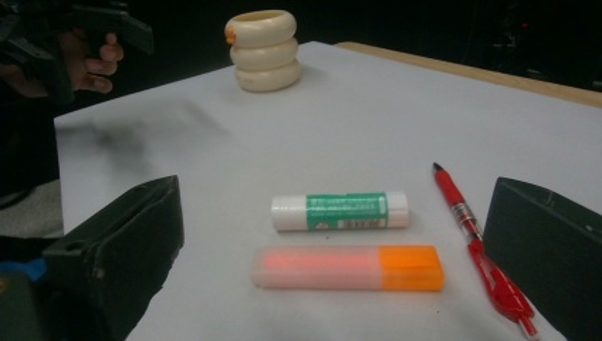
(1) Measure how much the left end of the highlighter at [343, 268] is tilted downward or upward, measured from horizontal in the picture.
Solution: 0 deg
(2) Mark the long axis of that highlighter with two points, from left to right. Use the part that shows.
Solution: [252, 267] and [442, 269]
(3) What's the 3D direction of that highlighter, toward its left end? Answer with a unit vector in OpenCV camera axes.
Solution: (-0.99, 0.04, 0.14)
